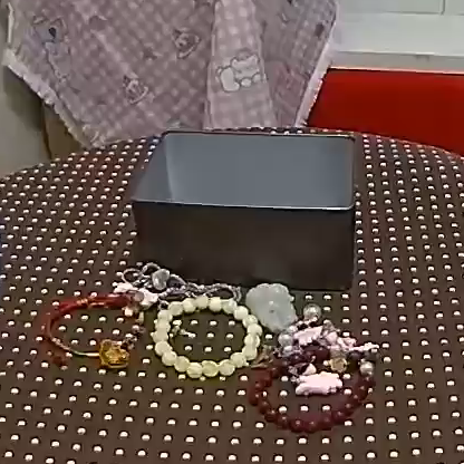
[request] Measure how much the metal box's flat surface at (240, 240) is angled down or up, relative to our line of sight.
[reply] 38° down
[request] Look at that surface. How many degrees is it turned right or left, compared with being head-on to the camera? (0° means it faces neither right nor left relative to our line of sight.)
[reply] 10° left
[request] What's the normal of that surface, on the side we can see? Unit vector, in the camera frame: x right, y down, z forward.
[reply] [-0.14, 0.60, -0.79]
